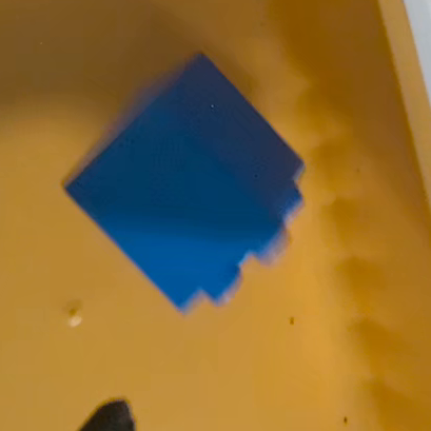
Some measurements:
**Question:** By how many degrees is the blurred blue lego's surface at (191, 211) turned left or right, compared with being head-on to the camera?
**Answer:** 5 degrees left

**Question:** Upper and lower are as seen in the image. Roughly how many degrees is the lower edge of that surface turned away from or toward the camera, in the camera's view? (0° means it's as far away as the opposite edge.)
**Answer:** 2 degrees toward

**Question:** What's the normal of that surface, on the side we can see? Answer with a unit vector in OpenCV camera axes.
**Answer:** x=-0.06, y=-0.03, z=-1.00

